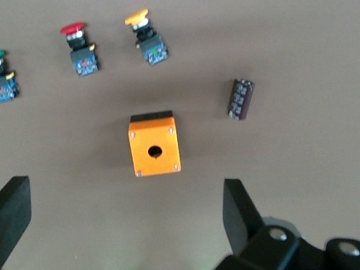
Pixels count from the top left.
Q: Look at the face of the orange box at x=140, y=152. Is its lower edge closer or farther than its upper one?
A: farther
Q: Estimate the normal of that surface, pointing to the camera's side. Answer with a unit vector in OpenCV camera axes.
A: x=0.06, y=0.44, z=-0.90
